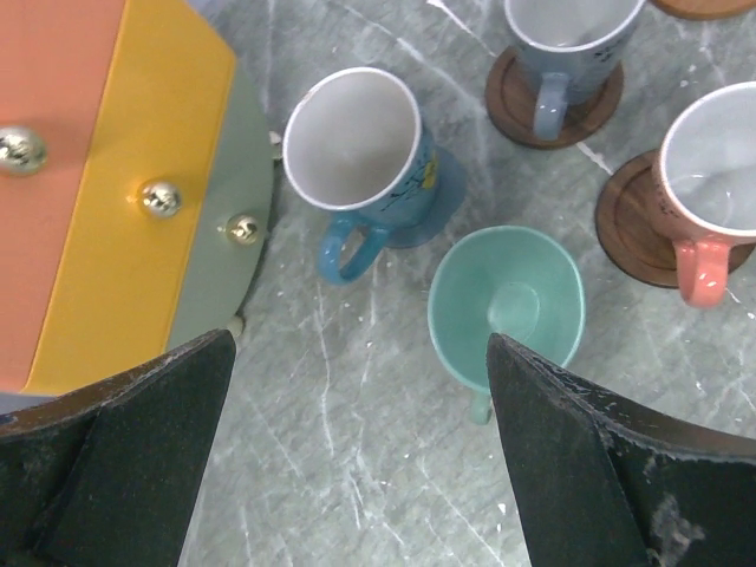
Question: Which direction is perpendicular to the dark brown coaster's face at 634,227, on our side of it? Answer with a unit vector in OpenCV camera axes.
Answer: [-0.32, -0.11, -0.94]

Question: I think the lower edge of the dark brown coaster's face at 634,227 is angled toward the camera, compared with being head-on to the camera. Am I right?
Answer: Yes.

